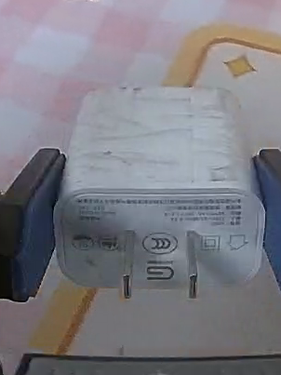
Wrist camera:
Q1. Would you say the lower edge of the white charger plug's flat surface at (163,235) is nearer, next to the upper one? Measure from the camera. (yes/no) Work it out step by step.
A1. Normal (right, down, forward): [-0.04, 0.48, -0.87]
Result: no

